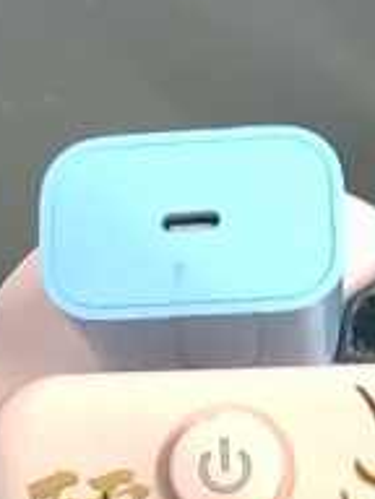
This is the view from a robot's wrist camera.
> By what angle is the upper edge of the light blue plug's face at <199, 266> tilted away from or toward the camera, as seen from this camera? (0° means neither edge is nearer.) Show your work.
Normal (right, down, forward): (-0.14, -0.41, -0.90)
Result: Away by 23 deg.
